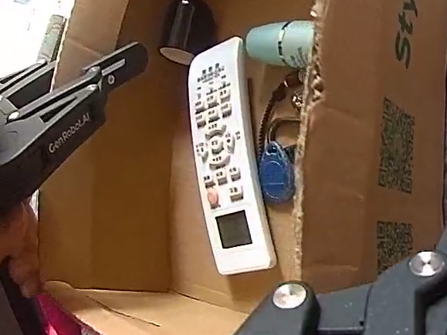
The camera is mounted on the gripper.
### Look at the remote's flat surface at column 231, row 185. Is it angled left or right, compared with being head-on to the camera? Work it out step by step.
Normal (right, down, forward): x=-0.69, y=-0.06, z=-0.72
Result: Left

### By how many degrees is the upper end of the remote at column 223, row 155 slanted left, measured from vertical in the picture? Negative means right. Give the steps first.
Ends: upper column 215, row 37; lower column 247, row 272
Result: 8

